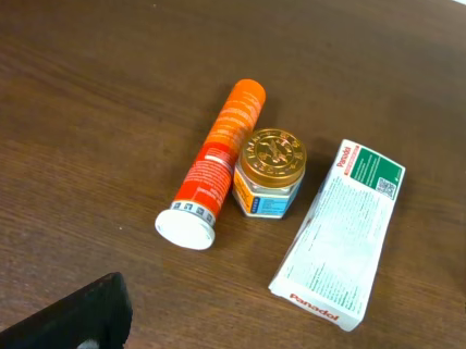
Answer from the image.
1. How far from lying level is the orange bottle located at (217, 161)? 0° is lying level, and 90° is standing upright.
2 deg.
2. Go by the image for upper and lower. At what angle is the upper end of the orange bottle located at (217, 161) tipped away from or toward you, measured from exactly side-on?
41 deg away.
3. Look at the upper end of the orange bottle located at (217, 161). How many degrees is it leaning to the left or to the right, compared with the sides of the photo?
24 deg right.
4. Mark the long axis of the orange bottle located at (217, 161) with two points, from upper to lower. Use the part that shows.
(253, 80) and (179, 245)
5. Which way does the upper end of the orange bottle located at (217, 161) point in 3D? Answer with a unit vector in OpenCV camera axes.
x=0.29, y=-0.74, z=0.60
